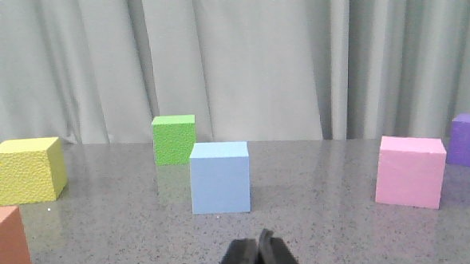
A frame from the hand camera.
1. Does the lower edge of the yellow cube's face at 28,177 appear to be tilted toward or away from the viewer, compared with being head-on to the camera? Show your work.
Normal (right, down, forward): [0.20, 0.22, -0.95]
Result: Away.
